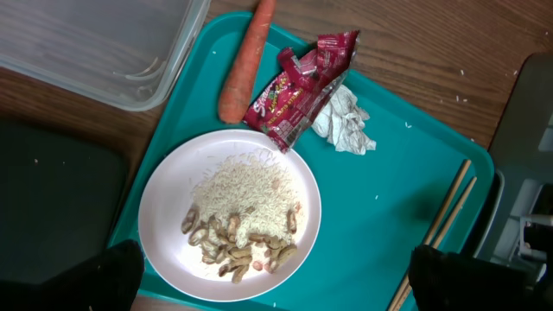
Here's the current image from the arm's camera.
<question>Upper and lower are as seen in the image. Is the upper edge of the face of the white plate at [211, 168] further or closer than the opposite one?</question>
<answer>closer</answer>
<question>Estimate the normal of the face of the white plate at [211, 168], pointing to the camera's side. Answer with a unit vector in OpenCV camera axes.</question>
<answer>x=0.21, y=0.16, z=-0.96</answer>
